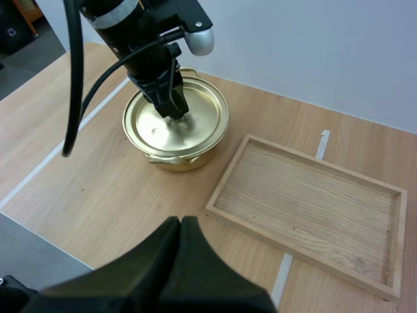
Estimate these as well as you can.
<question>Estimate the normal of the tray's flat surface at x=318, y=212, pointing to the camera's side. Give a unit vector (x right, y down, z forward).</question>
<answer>[-0.05, -0.57, -0.82]</answer>
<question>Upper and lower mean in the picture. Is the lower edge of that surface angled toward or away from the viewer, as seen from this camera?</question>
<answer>toward</answer>
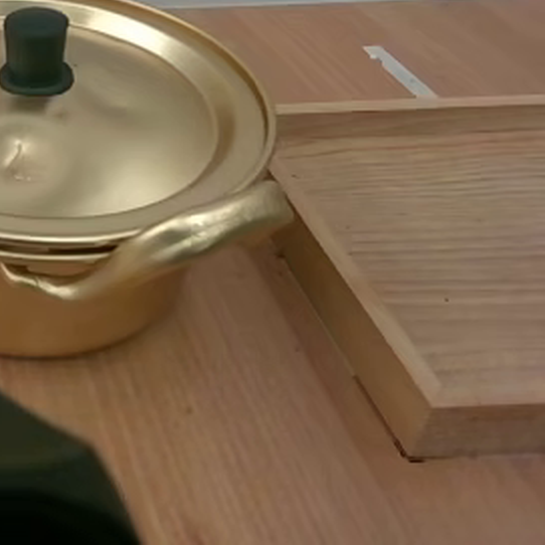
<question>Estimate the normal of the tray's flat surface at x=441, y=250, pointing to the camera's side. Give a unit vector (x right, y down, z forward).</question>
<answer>[0.23, -0.71, -0.66]</answer>
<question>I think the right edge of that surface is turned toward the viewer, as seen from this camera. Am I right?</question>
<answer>no</answer>
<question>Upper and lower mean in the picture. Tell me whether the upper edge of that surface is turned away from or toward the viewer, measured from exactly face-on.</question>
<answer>away</answer>
